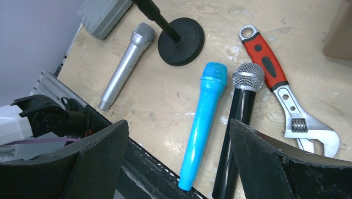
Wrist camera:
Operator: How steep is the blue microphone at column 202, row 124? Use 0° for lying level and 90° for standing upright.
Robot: 5°.
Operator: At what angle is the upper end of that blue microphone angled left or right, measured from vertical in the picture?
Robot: 16° right.
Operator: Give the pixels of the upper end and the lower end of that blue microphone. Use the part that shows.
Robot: column 219, row 63 and column 183, row 189
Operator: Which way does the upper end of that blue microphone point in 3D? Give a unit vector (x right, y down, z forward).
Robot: x=0.26, y=-0.96, z=-0.03
